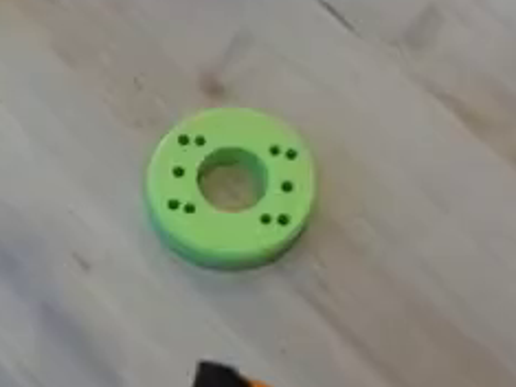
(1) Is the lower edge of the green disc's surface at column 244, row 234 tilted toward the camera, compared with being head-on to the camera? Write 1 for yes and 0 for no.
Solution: 1
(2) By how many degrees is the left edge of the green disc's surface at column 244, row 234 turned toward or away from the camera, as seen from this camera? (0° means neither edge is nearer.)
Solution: 10 degrees toward
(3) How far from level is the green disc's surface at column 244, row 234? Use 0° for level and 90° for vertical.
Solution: 1 degree
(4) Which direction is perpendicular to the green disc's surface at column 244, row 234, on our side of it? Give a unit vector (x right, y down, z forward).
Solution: (0.18, -0.43, -0.89)
